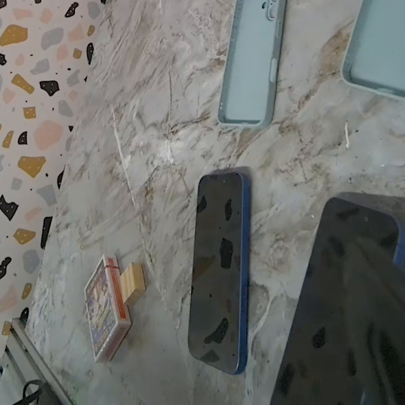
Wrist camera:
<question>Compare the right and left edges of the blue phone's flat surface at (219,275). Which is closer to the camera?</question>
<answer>The right edge</answer>
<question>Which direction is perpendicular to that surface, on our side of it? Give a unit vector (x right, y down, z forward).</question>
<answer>[-0.78, -0.14, -0.61]</answer>
